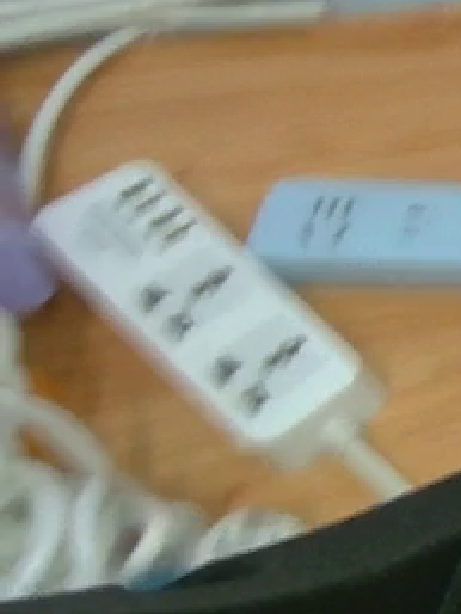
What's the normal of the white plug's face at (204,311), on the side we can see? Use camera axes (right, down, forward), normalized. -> [-0.36, -0.50, -0.79]
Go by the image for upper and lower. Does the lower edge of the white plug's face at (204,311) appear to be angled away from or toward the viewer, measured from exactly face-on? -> toward
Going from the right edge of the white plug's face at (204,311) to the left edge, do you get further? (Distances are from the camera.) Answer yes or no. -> yes
